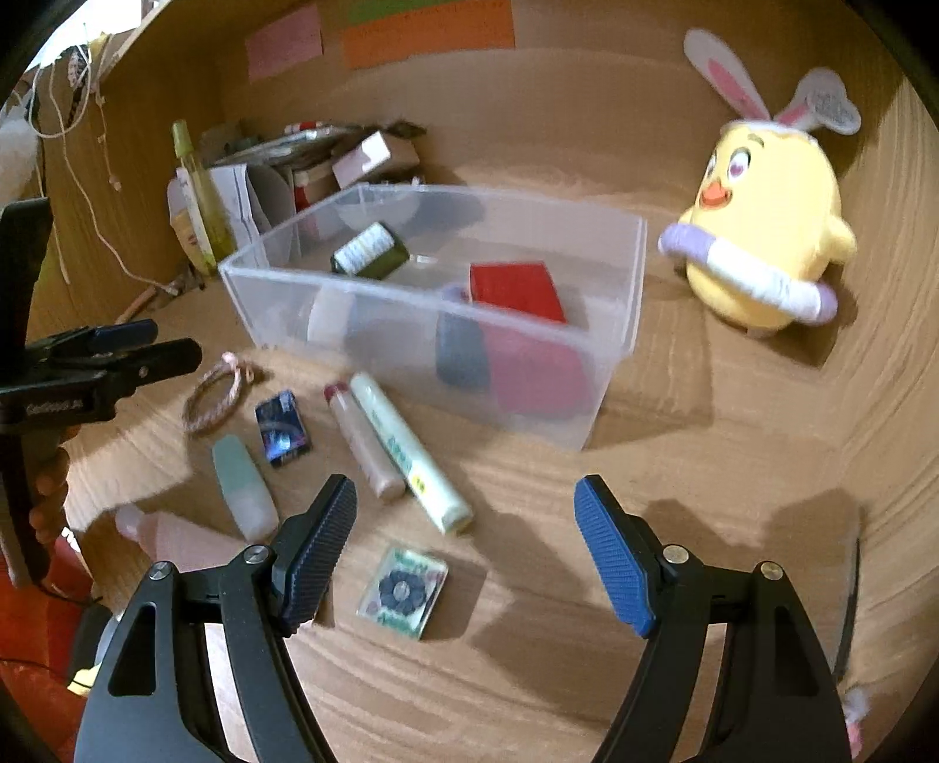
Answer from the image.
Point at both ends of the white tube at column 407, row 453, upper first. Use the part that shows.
column 356, row 374 and column 461, row 530
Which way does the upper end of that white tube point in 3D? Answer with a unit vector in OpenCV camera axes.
[-0.56, -0.57, 0.60]
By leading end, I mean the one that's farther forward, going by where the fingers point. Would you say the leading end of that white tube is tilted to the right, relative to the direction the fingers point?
no
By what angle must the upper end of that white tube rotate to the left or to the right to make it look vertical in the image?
turn it 34 degrees right
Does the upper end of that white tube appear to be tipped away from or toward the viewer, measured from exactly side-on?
away
